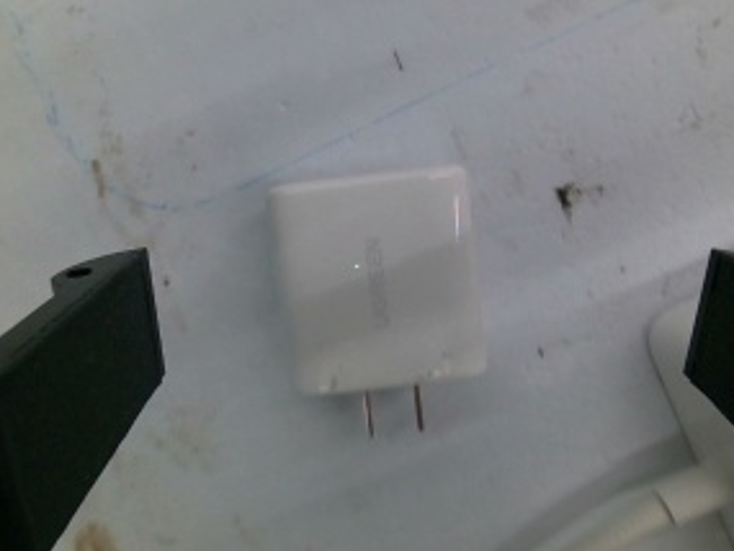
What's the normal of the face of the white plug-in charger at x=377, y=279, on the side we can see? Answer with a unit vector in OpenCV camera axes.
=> x=0.00, y=0.07, z=-1.00
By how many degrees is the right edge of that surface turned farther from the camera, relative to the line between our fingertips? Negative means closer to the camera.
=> 0
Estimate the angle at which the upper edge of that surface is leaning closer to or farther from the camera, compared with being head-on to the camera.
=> 4° closer to the camera
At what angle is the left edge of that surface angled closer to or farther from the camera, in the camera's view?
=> 1° closer to the camera
